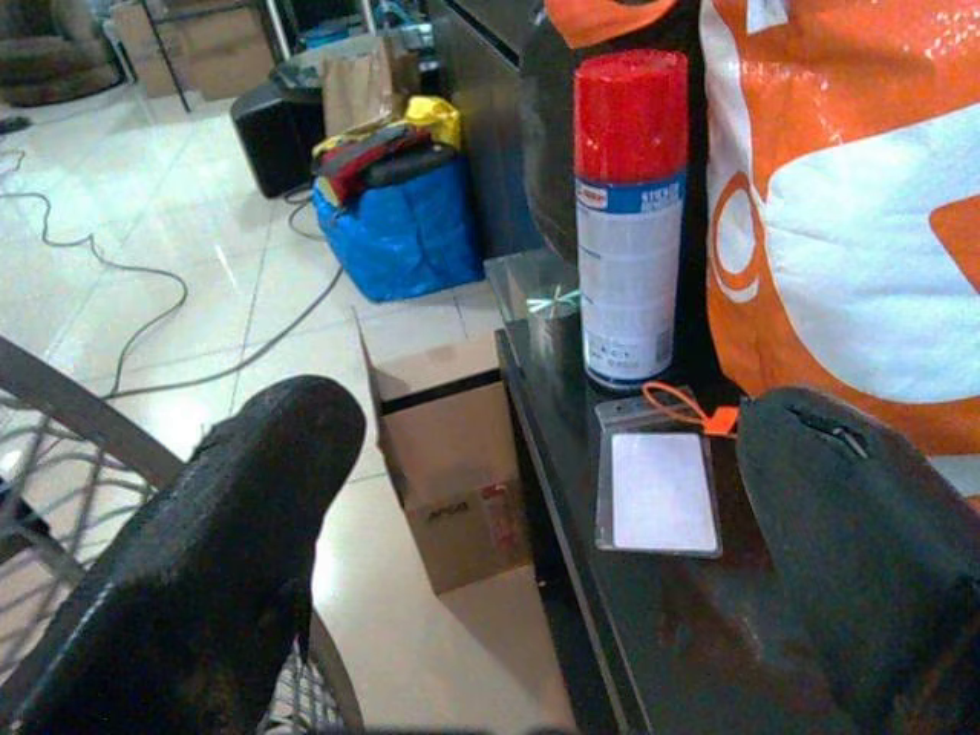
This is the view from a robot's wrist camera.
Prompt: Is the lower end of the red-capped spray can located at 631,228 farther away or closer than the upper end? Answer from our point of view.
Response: farther away

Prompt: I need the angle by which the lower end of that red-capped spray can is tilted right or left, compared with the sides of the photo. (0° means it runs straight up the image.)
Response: 0°

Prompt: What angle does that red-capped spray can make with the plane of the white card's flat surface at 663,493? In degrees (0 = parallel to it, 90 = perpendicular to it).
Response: 85°

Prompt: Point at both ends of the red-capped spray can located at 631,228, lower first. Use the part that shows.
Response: 630,389 and 631,50

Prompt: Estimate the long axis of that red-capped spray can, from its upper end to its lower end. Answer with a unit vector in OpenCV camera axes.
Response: x=0.13, y=0.80, z=0.59

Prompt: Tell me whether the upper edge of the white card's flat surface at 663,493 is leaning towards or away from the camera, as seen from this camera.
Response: away

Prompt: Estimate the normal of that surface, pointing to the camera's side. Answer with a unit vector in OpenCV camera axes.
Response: x=-0.13, y=-0.74, z=-0.65

